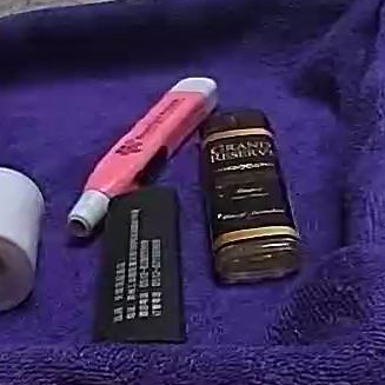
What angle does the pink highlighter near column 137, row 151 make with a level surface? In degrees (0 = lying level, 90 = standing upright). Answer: 0 degrees
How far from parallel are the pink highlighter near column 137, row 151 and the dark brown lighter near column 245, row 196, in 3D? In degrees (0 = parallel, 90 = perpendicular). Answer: 28 degrees
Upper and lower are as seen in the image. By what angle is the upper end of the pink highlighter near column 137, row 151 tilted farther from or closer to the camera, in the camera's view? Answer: 46 degrees farther
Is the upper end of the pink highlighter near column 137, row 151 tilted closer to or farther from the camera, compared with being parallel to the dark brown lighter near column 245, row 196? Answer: Closer
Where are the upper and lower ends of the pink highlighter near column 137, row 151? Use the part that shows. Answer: column 212, row 79 and column 67, row 226
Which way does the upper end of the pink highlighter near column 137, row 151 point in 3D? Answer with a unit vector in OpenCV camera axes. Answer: [0.44, -0.55, 0.71]
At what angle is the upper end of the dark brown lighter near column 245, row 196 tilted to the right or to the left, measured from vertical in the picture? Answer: 8 degrees left
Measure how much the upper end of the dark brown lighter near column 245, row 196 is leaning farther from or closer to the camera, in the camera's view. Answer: 57 degrees farther
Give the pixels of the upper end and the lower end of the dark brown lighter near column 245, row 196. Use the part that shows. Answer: column 233, row 111 and column 257, row 281
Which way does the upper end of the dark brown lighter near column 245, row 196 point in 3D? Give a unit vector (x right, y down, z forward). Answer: [-0.03, -0.55, 0.83]
